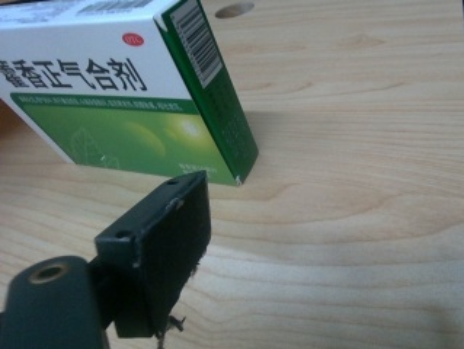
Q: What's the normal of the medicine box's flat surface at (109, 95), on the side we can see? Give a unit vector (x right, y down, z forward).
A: (-0.40, 0.74, -0.55)
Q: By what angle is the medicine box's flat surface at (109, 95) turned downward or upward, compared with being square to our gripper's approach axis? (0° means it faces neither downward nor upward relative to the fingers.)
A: downward by 33 degrees
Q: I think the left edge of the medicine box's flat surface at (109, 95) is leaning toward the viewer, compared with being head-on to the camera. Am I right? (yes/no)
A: no
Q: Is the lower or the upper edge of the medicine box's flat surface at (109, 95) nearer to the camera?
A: the upper edge
